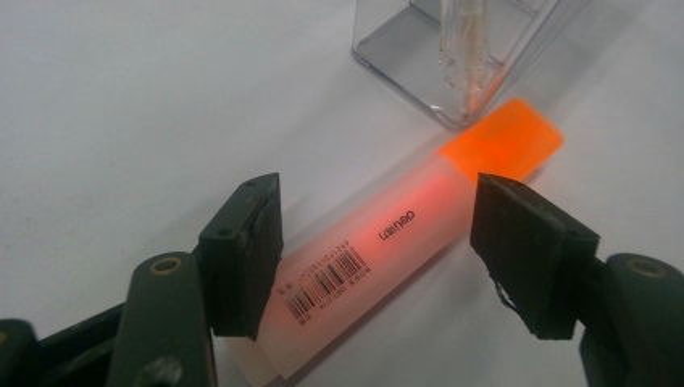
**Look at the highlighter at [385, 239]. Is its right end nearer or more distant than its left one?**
More distant.

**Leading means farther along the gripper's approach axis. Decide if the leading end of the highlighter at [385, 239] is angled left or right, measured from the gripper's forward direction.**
Right.

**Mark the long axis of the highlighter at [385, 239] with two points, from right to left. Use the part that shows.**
[529, 105] and [241, 371]

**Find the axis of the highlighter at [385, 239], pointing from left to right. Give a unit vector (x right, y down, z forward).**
[0.73, -0.60, 0.33]

